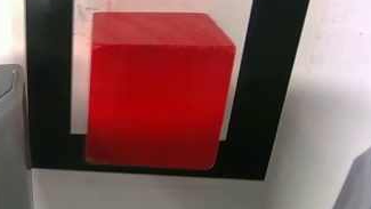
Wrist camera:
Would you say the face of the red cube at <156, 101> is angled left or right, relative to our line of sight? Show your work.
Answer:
Normal (right, down, forward): (0.18, 0.42, -0.89)
Result: right
